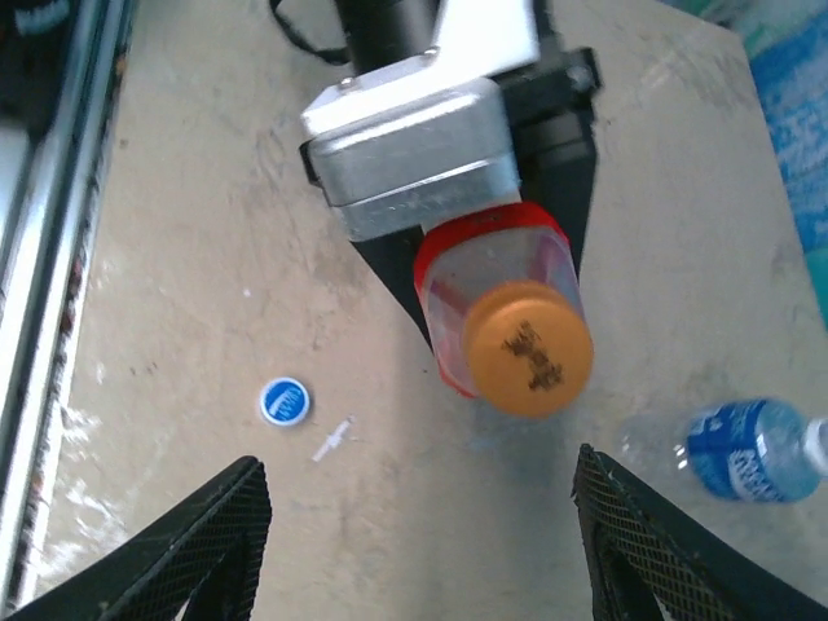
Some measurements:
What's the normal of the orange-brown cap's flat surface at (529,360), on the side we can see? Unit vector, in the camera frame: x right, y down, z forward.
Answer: x=-0.04, y=0.15, z=-0.99
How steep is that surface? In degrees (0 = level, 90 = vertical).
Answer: 35 degrees
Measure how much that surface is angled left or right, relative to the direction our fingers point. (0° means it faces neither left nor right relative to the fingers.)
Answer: Left by 1 degree
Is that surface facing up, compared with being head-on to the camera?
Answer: No
